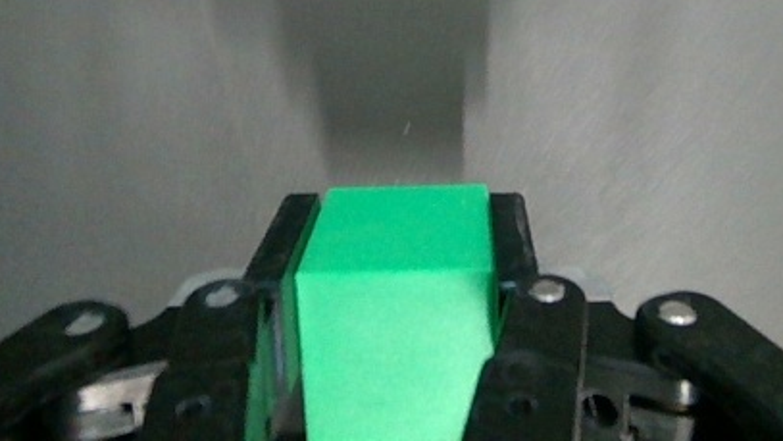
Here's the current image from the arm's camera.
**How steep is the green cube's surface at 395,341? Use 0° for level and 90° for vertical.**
13°

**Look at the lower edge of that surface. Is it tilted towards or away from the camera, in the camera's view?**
away

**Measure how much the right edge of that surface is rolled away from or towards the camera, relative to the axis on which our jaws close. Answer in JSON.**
{"direction": "away", "degrees": 2}

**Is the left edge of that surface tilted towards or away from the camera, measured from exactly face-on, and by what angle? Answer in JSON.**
{"direction": "away", "degrees": 3}

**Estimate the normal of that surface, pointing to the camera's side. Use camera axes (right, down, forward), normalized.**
[-0.05, 0.35, -0.94]

